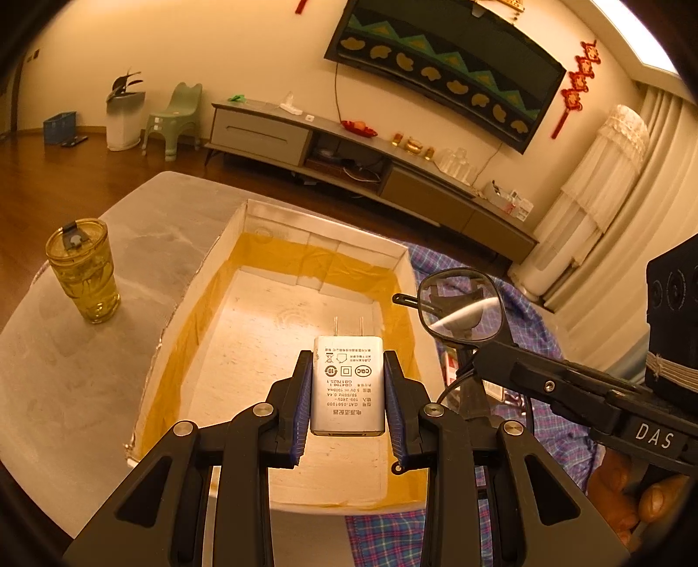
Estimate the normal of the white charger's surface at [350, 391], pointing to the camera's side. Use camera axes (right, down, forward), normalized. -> x=0.03, y=-0.53, z=-0.85
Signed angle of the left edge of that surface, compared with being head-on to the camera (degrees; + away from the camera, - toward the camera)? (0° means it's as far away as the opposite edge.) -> -2
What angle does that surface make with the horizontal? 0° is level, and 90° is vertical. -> 22 degrees
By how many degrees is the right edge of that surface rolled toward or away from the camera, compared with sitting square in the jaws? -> 0 degrees
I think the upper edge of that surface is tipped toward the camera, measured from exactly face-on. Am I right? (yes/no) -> no
